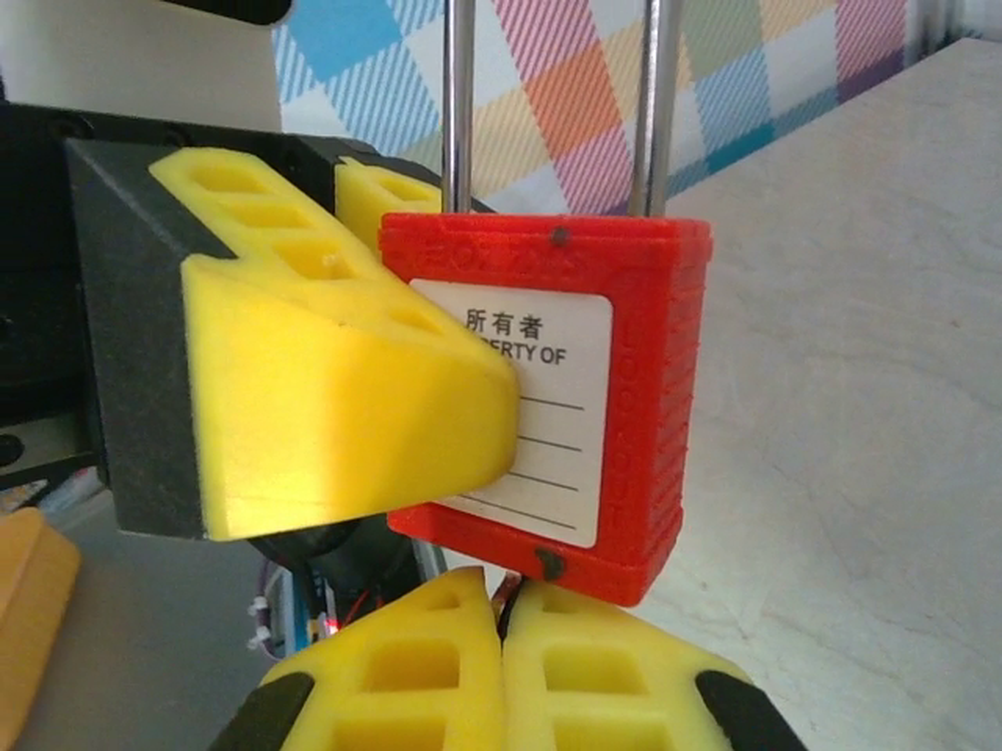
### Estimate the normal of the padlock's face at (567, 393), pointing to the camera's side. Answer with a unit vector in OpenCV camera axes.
[-0.47, 0.21, -0.85]

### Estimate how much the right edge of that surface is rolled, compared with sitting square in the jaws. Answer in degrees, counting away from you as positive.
-28

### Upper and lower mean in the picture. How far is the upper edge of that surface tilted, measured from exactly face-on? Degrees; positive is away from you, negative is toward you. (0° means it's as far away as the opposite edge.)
-15

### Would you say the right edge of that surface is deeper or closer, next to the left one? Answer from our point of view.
Closer

